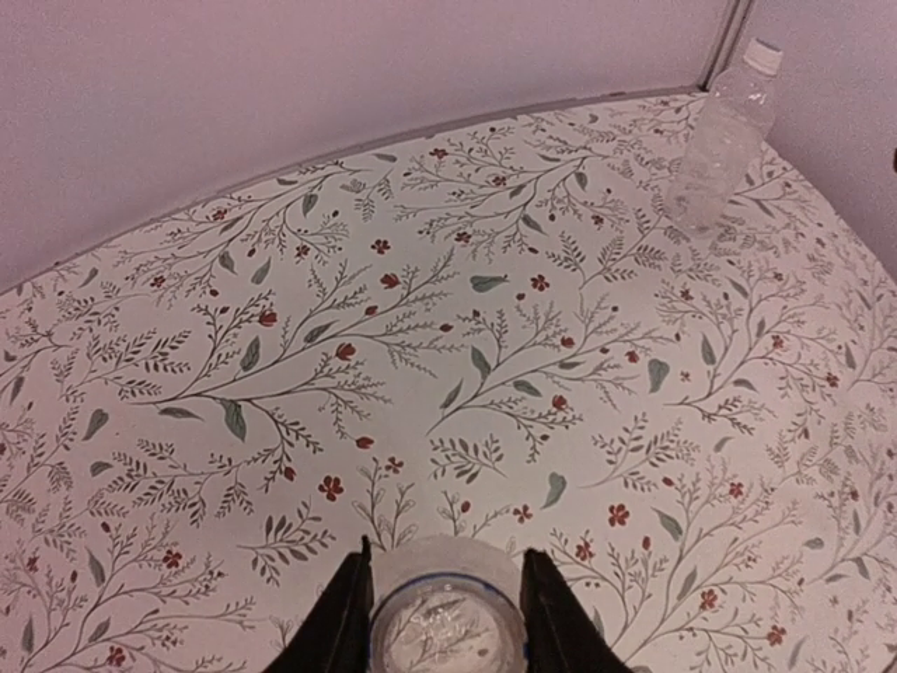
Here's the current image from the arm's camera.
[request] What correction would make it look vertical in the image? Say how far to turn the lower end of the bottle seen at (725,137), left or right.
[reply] turn it 24° right
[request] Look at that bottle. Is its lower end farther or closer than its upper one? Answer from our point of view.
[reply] farther
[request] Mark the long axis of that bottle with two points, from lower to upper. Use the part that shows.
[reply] (681,229) and (765,42)
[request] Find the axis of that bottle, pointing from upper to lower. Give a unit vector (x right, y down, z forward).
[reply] (-0.04, 0.57, 0.82)
